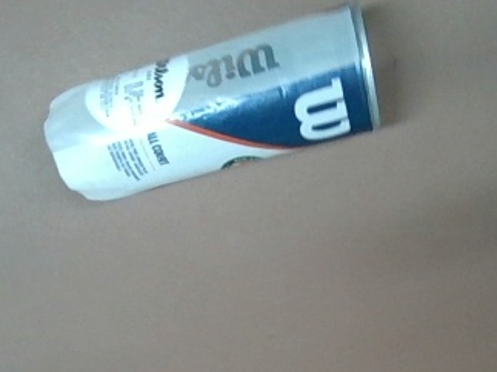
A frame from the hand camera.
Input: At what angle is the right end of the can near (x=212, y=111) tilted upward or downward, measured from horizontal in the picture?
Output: Upward by 16 deg.
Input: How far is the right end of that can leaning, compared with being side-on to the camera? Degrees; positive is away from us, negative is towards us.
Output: -15
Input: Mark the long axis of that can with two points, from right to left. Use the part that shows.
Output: (x=372, y=65) and (x=54, y=158)
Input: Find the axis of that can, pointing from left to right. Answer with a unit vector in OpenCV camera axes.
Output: [0.94, -0.24, -0.22]
